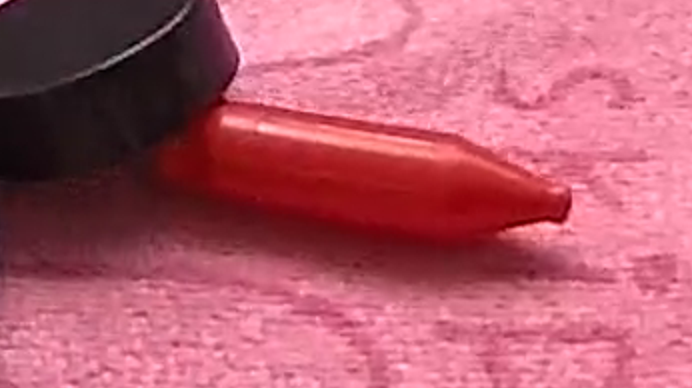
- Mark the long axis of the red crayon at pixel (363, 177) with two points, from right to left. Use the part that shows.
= (571, 208) and (156, 142)
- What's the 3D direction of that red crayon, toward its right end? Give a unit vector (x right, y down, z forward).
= (0.97, 0.16, -0.20)
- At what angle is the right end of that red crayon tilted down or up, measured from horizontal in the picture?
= 9° down
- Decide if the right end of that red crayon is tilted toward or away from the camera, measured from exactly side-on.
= Toward the camera
